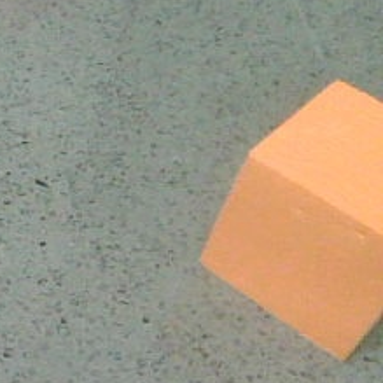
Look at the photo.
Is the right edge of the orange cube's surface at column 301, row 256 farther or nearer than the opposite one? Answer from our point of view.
nearer

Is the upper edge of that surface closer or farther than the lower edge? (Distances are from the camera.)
closer

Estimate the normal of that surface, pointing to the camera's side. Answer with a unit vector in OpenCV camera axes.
x=-0.54, y=0.48, z=-0.69

